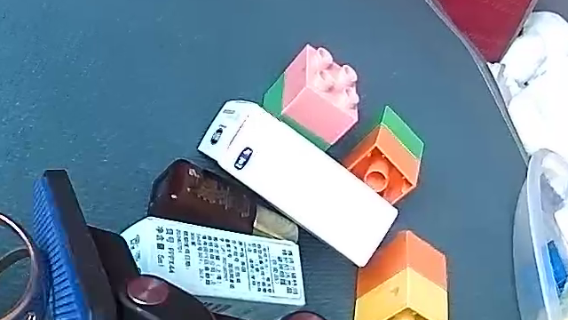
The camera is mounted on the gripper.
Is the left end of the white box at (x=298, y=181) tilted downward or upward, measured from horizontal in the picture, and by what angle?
38 degrees up
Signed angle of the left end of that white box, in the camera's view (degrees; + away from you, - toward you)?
-24
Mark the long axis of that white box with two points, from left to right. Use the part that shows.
(x=215, y=117) and (x=378, y=246)
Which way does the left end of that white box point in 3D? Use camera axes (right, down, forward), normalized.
[-0.76, -0.56, -0.34]
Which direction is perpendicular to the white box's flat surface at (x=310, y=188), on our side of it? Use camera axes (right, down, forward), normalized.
[0.31, 0.16, -0.94]
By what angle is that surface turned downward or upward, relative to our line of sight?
13 degrees down
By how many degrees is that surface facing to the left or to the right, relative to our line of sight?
21 degrees right
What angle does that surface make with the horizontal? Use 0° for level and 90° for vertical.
51 degrees
